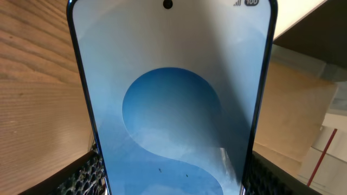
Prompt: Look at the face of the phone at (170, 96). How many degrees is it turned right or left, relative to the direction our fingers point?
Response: 3° left.

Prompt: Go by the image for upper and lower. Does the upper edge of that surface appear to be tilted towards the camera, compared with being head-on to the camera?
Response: Yes.

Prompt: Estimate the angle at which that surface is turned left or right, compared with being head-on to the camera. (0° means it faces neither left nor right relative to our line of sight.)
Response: 5° left.

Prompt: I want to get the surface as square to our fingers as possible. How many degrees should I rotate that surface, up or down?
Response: Turn it 5° down.

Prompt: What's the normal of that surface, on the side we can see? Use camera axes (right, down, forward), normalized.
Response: (-0.07, 0.37, -0.93)

